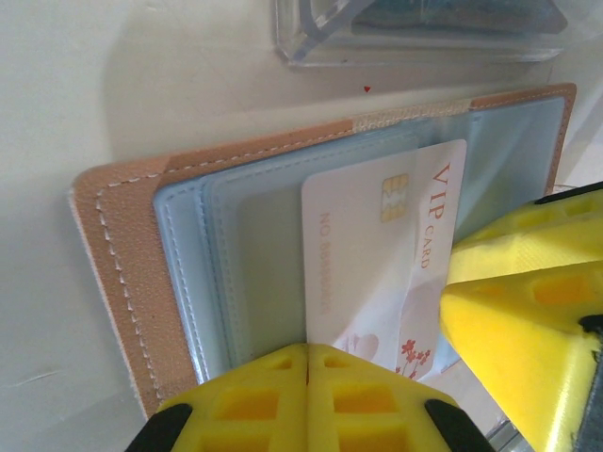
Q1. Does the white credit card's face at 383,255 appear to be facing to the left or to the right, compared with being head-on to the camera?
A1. to the right

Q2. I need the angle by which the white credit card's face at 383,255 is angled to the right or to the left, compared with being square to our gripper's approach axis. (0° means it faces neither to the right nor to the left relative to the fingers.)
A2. to the right by 34 degrees

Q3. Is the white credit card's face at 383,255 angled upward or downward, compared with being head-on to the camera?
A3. downward

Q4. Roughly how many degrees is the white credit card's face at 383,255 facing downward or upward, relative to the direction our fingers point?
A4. upward by 4 degrees

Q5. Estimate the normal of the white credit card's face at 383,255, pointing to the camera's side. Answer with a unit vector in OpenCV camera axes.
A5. [0.55, 0.31, -0.78]

